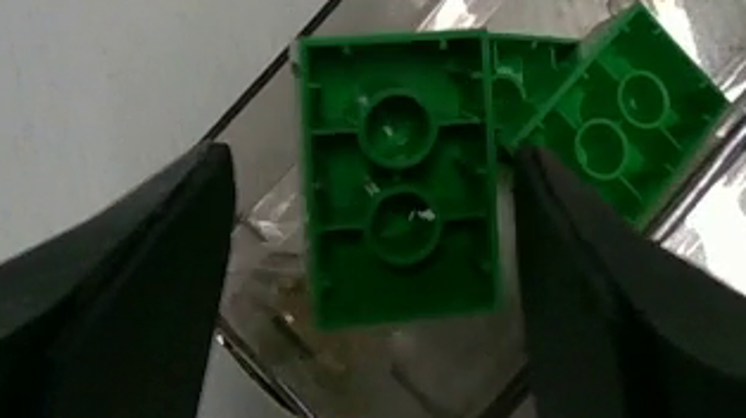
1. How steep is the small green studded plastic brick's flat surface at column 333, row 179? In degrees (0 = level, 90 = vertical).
14 degrees
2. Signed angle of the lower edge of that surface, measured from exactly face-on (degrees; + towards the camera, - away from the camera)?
5
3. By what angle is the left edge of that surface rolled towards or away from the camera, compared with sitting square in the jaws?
5 degrees towards
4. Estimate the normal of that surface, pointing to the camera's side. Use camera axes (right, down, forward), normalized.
(0.05, -0.05, -1.00)
